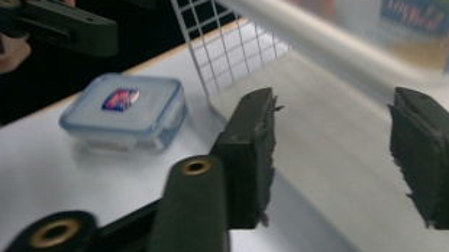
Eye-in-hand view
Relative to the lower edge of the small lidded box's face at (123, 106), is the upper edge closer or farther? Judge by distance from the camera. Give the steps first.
Normal (right, down, forward): (-0.22, -0.63, -0.75)
Result: Farther
